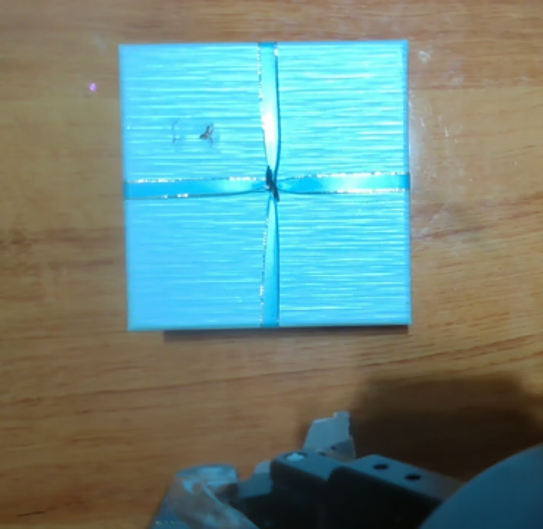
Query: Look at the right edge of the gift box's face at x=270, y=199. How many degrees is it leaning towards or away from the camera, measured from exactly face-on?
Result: Towards by 8°.
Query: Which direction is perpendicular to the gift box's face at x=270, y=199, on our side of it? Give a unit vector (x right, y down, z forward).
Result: (-0.13, 0.04, -0.99)
